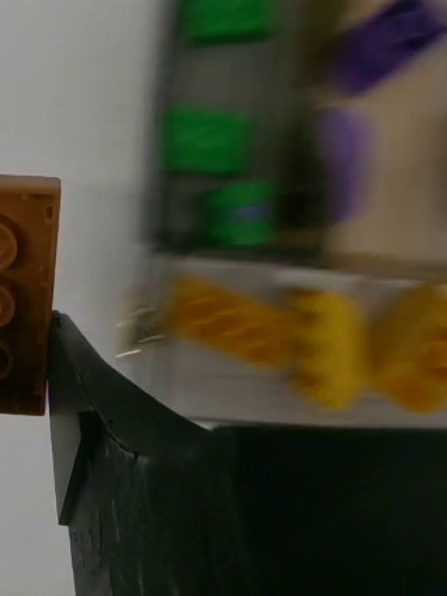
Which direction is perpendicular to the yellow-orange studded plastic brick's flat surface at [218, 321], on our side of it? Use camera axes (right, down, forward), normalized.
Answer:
(0.35, 0.16, -0.92)
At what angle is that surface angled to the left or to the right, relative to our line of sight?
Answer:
right by 20 degrees
